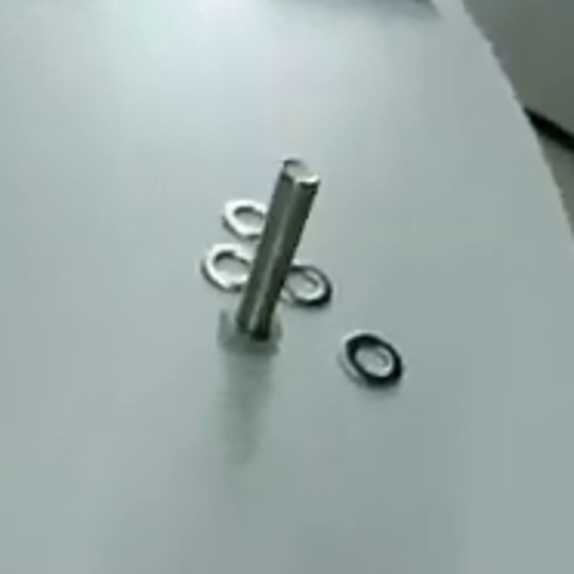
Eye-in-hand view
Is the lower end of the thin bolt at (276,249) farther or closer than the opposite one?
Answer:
Farther.
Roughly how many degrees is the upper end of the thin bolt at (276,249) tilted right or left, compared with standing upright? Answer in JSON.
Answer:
{"direction": "none", "degrees": 0}
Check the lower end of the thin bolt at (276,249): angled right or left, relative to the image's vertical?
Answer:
Left.
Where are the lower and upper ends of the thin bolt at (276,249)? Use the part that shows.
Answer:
(247,337) and (303,162)
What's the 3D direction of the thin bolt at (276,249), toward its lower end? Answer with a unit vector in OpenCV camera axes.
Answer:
(-0.26, 0.66, 0.70)
